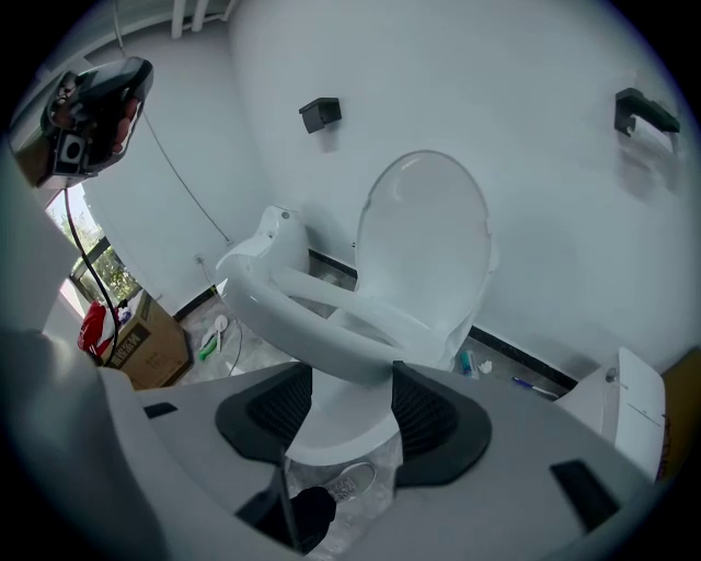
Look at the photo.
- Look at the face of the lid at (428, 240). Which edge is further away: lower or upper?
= the lower edge
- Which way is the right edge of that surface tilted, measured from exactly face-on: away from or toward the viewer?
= toward the viewer
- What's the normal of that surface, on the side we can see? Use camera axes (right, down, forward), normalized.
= [-0.70, 0.38, -0.60]
